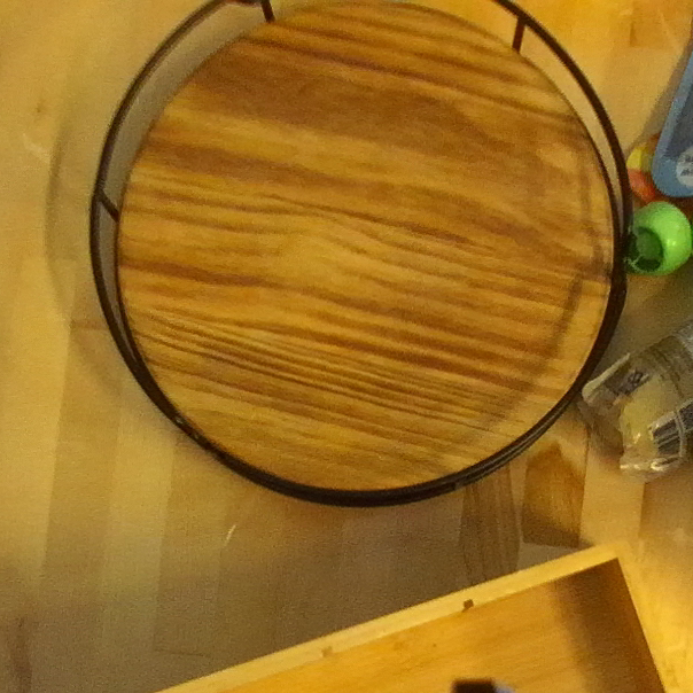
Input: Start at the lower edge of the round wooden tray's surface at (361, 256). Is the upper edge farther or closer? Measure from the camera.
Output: Farther.
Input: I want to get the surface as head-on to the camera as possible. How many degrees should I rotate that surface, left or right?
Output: Turn it 2° right.
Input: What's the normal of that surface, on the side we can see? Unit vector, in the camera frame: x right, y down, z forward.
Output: [-0.04, -0.25, -0.97]
